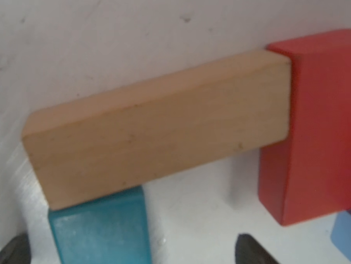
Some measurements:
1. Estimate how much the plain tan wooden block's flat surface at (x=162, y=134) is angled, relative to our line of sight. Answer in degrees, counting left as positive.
-20
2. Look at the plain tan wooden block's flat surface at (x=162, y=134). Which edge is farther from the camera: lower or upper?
lower
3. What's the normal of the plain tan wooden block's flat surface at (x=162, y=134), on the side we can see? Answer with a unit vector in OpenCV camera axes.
(0.35, 0.42, -0.84)
